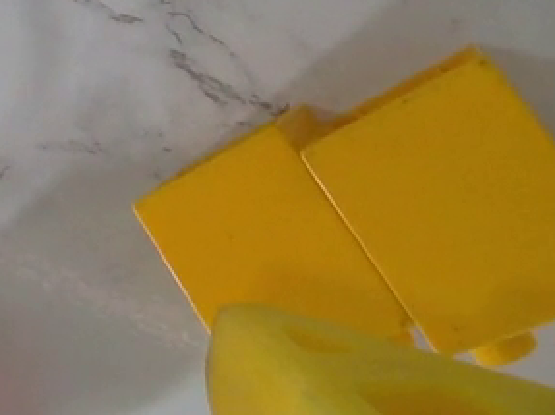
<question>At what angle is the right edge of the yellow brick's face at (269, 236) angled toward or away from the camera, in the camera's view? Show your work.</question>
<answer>Normal (right, down, forward): x=-0.17, y=0.23, z=-0.96
Result: toward by 11°</answer>
